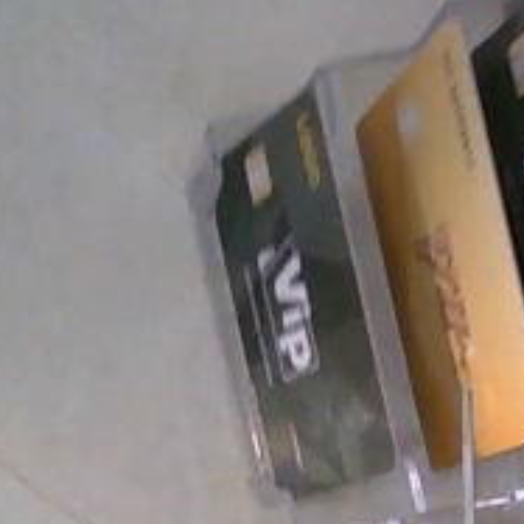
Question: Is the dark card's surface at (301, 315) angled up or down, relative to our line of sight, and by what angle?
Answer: down by 5 degrees

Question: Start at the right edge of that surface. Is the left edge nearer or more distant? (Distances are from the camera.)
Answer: more distant

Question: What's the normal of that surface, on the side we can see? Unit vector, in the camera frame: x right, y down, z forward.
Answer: (-0.84, 0.03, -0.55)

